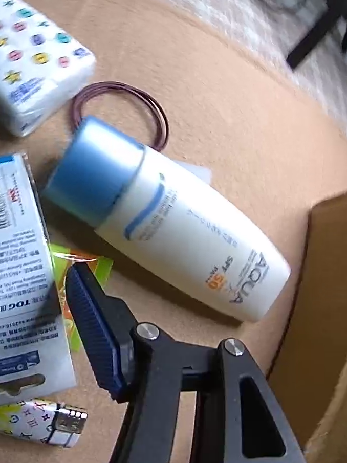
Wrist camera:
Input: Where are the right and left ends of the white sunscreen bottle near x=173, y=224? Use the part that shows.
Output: x=270, y=308 and x=66, y=147
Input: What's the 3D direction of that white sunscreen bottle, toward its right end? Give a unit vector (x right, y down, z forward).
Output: [0.74, 0.54, 0.40]
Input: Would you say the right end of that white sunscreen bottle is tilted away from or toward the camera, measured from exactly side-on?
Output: away
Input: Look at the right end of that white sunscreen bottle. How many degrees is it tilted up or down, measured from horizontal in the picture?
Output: down by 38 degrees
